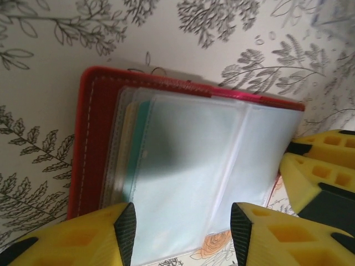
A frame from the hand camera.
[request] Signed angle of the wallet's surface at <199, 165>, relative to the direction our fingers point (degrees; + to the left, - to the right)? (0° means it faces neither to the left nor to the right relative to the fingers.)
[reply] -33
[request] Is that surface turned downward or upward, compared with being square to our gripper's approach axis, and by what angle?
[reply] 1° downward
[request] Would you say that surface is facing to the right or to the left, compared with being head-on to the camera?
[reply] To the right
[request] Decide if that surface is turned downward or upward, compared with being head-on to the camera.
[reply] Downward
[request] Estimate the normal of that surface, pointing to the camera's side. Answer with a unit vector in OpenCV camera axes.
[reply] [0.54, 0.37, -0.76]
